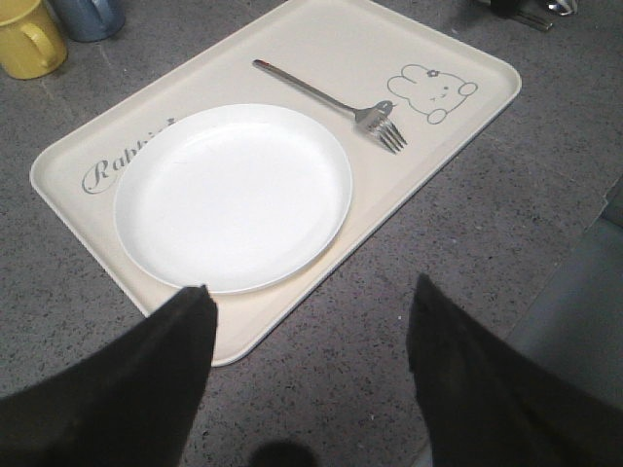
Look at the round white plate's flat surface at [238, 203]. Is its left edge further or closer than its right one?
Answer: Further
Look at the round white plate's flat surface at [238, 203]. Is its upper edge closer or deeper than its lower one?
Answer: Deeper
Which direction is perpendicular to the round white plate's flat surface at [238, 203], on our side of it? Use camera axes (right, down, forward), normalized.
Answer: (-0.08, -0.53, -0.84)
